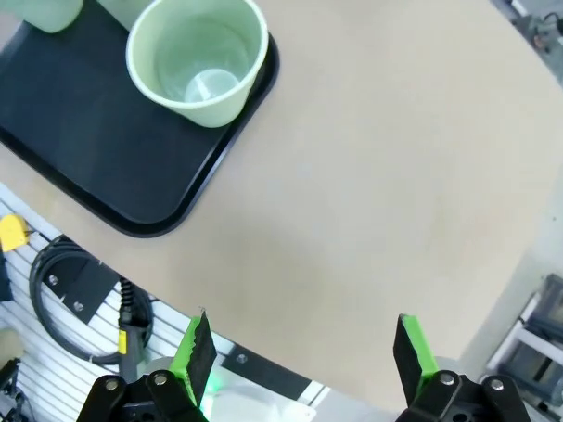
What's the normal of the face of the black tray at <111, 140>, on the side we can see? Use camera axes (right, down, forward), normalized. x=0.11, y=0.11, z=-0.99
